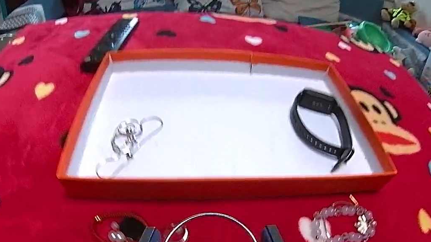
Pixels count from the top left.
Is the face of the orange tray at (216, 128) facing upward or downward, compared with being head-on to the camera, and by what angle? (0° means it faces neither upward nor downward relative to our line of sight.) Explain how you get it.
Normal (right, down, forward): x=0.09, y=-0.72, z=-0.68
Result: Upward by 45°.
